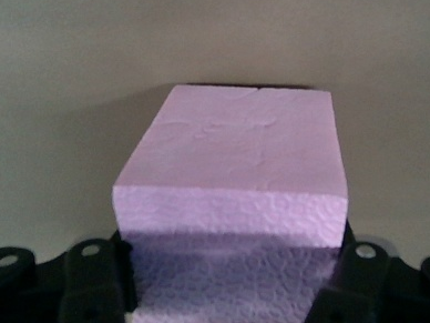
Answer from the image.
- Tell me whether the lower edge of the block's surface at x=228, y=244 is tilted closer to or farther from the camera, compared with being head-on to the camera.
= Farther from the camera.
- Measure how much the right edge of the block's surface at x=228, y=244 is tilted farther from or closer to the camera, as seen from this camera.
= Closer to the camera by 8 degrees.
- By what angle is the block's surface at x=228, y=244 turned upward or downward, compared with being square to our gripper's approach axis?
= Downward by 14 degrees.
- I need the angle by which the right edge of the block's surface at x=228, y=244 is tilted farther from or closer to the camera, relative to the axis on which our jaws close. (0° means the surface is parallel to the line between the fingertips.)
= Closer to the camera by 2 degrees.
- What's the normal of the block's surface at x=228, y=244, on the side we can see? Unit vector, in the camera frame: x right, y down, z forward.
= [-0.14, 0.54, -0.83]
